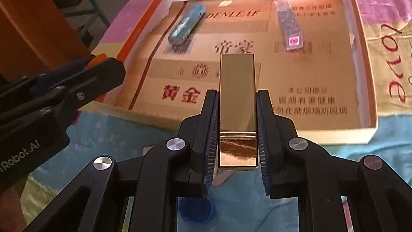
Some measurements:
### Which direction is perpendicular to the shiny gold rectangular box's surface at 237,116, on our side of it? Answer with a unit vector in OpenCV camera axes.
[-0.24, -0.23, -0.94]

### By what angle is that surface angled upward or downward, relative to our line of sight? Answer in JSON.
{"direction": "up", "degrees": 13}

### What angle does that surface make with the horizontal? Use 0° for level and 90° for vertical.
15 degrees.

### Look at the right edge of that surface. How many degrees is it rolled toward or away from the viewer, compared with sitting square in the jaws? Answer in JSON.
{"direction": "toward", "degrees": 7}

